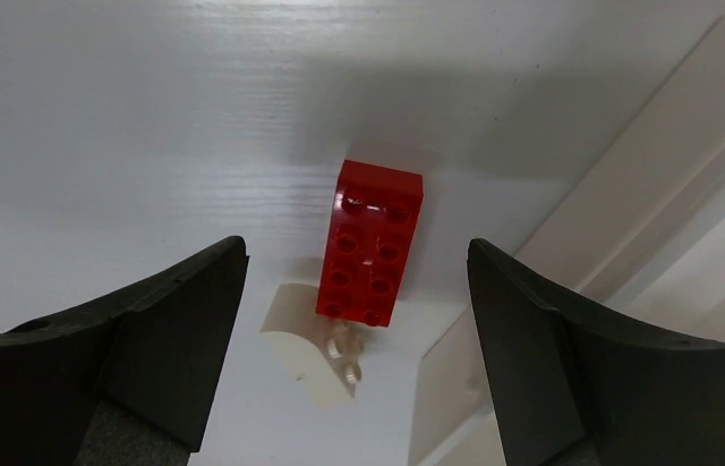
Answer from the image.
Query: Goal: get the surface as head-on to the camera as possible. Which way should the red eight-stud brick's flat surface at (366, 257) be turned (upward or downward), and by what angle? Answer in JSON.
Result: {"turn": "up", "degrees": 35}
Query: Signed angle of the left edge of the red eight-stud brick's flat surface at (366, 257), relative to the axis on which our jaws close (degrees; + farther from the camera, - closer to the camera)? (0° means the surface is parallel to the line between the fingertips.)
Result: 2
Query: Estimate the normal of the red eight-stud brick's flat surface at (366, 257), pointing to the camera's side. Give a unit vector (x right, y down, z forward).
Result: [-0.07, 0.53, -0.84]
